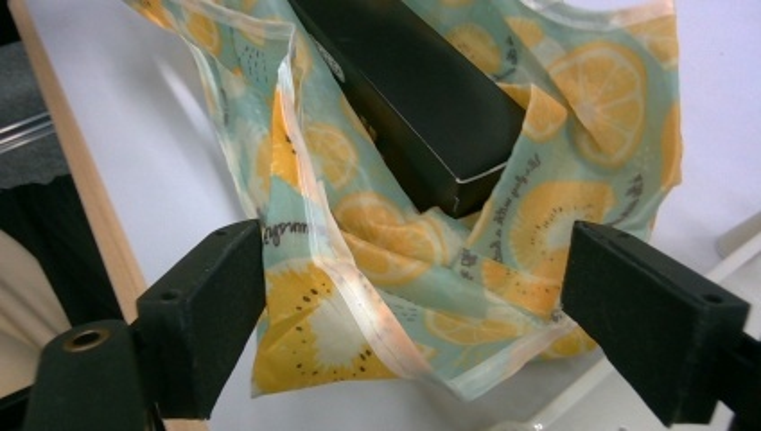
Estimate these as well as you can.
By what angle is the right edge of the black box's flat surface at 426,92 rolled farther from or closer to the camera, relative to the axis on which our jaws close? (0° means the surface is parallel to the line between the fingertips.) 1 deg closer.
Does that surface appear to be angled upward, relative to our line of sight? Yes.
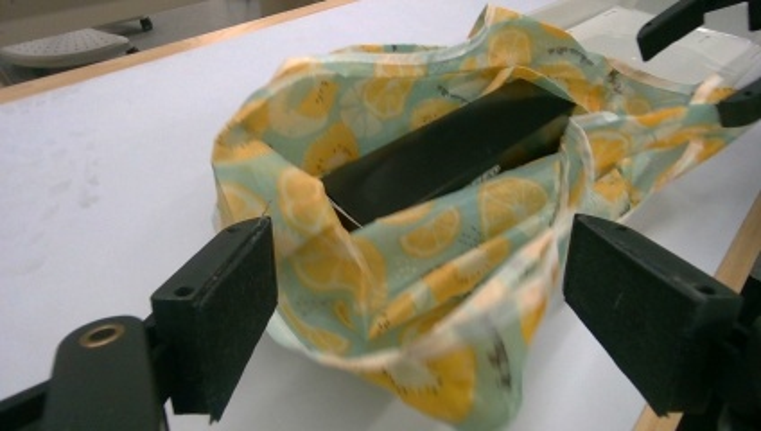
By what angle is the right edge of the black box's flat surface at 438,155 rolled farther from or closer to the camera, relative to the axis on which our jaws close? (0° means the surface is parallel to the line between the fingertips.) 3 deg farther.
